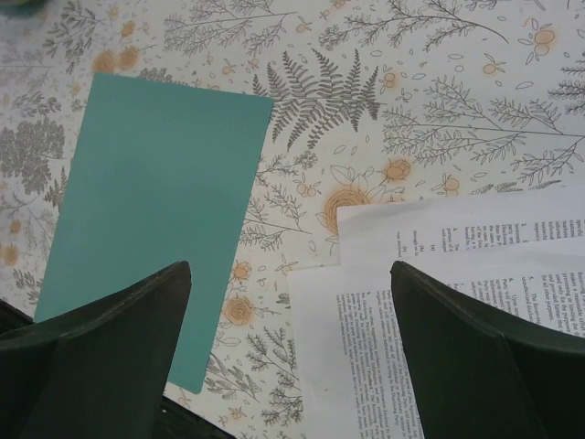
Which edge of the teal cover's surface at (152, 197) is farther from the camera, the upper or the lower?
upper
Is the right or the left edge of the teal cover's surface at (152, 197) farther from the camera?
left
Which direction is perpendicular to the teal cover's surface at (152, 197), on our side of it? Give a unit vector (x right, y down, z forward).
x=-0.37, y=-0.10, z=-0.93
